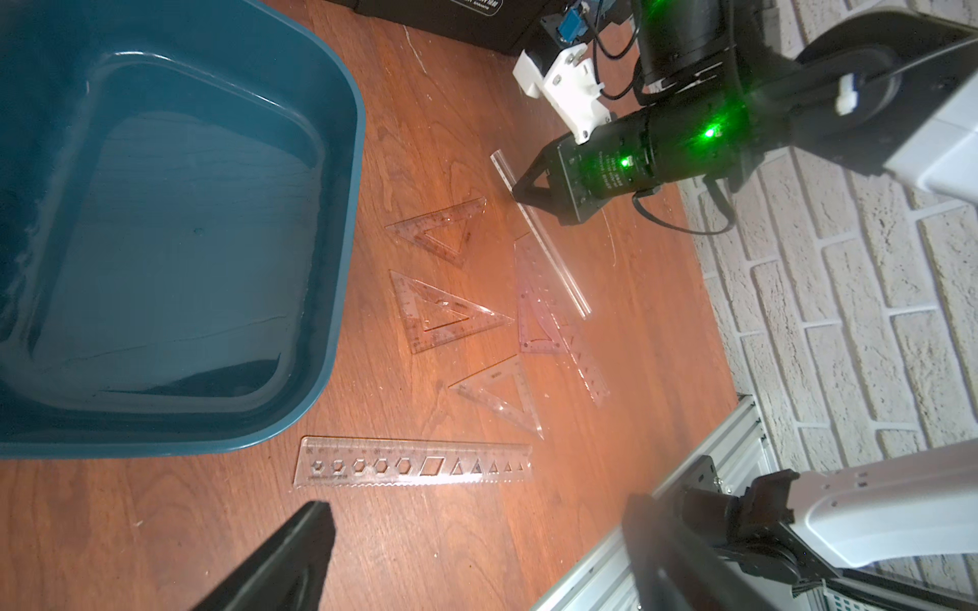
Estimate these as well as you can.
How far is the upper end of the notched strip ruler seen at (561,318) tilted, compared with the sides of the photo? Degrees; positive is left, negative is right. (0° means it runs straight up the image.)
29
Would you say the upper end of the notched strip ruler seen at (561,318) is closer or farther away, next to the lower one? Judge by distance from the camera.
Closer
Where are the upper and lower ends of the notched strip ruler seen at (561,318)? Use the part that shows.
(518,239) and (606,402)
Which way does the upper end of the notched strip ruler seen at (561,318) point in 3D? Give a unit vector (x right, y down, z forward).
(-0.52, -0.84, -0.15)
